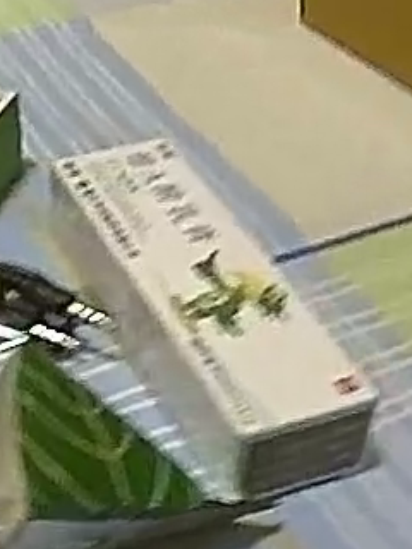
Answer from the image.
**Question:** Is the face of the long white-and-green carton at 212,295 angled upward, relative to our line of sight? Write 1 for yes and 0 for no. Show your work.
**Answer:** Normal (right, down, forward): (0.06, -0.79, -0.61)
Result: 1

